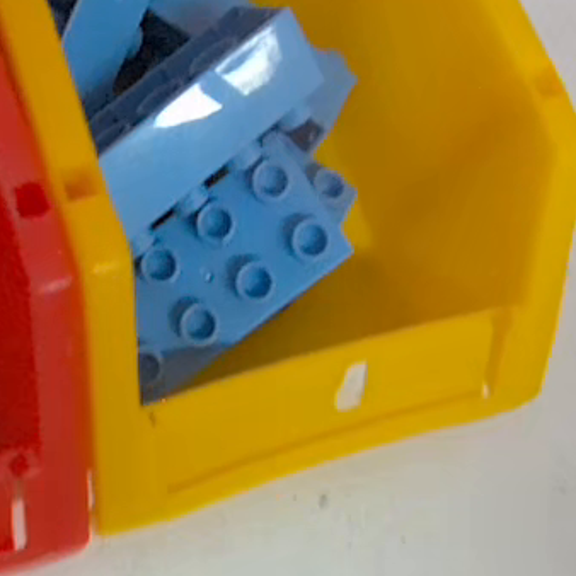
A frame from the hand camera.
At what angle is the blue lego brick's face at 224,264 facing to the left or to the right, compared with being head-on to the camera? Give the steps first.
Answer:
Normal (right, down, forward): x=0.18, y=-0.03, z=-0.98
Result: 7 degrees to the right.
